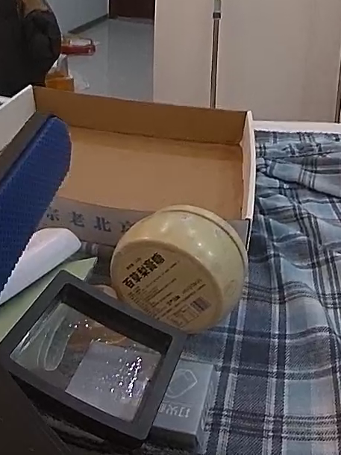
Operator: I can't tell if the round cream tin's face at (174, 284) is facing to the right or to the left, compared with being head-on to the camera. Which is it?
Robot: To the left.
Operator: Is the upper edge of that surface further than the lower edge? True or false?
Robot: False.
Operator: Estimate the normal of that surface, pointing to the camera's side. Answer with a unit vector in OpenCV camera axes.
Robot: x=-0.40, y=0.42, z=-0.81
